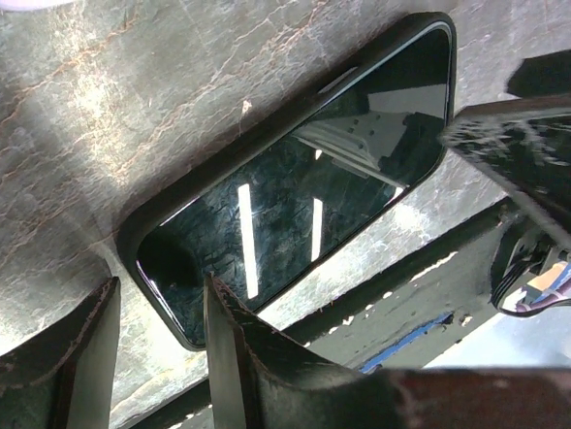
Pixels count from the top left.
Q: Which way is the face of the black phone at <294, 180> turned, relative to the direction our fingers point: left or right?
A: right
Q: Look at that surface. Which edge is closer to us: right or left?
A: the left edge
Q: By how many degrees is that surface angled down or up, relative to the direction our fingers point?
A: up by 19 deg
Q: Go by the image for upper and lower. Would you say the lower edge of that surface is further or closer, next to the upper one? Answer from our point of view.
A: further
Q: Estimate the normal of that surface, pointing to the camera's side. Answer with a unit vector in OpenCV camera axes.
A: (0.64, 0.44, -0.63)
